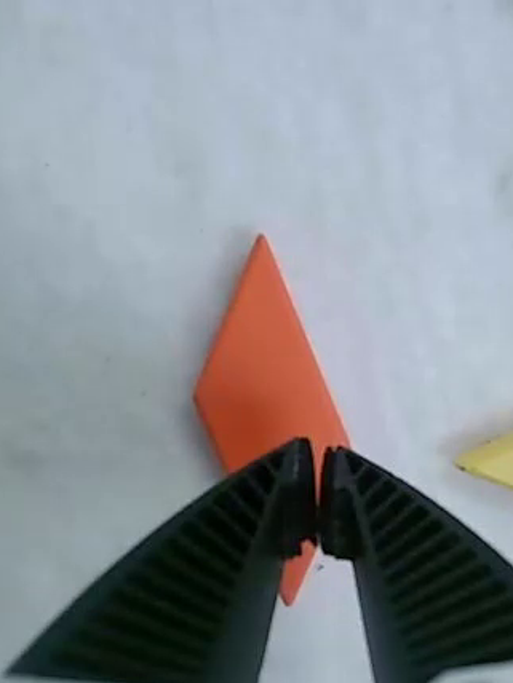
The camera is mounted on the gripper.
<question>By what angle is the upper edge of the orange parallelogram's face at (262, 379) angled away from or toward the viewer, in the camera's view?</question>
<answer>8 degrees toward the viewer.</answer>
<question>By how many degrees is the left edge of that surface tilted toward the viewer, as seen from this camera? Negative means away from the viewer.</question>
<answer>-3</answer>
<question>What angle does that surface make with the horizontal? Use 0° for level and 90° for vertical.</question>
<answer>1 degree.</answer>
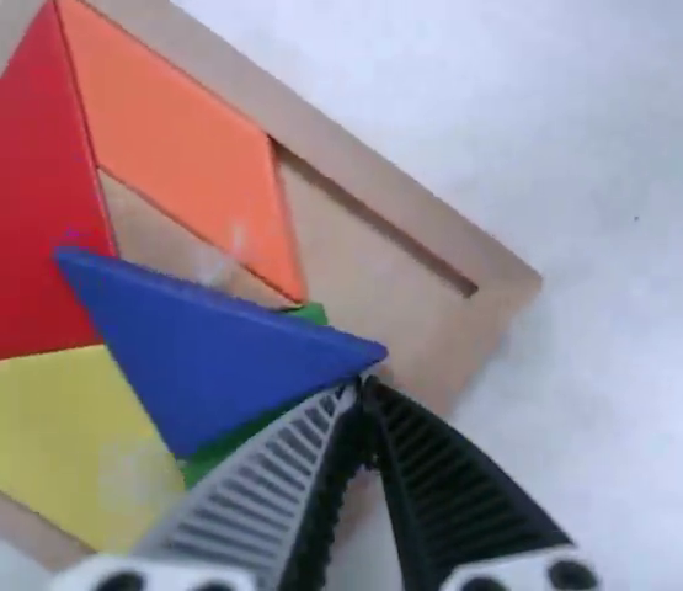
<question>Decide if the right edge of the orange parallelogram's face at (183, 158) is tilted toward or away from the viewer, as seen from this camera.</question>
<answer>Toward the viewer.</answer>
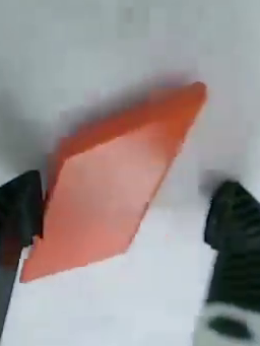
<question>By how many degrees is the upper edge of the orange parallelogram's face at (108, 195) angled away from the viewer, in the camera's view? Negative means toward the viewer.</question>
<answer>-41</answer>
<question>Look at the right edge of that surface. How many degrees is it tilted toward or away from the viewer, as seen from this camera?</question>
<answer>5 degrees away from the viewer.</answer>
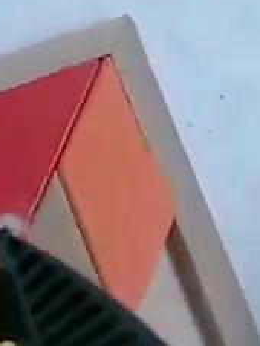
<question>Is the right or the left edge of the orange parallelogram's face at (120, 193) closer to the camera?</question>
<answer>The left edge.</answer>
